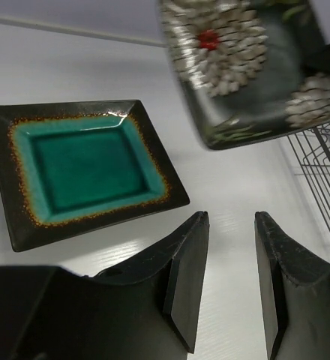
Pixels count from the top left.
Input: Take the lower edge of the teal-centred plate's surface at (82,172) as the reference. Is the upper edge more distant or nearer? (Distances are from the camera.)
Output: More distant.
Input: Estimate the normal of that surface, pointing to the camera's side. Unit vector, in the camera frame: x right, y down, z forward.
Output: x=0.16, y=-0.54, z=-0.83
